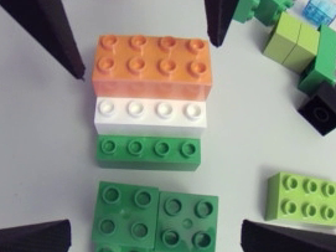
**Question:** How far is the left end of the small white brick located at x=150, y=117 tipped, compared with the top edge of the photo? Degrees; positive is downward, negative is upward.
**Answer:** -3

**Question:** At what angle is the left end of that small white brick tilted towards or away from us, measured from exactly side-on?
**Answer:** 0 deg

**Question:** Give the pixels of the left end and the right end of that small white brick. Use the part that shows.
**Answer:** x=95, y=115 and x=206, y=120

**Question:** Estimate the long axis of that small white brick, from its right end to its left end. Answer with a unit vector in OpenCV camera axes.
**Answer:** x=-1.00, y=-0.05, z=-0.07

